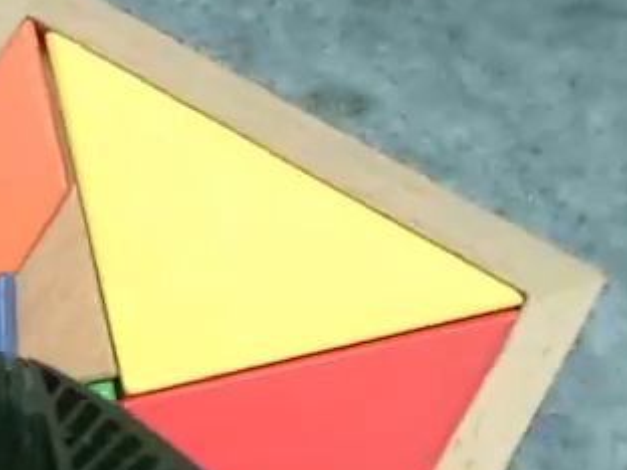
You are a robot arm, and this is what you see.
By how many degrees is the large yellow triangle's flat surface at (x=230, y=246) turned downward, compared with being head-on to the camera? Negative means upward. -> -11
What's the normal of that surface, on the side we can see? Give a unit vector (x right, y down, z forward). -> x=0.17, y=-0.21, z=-0.96
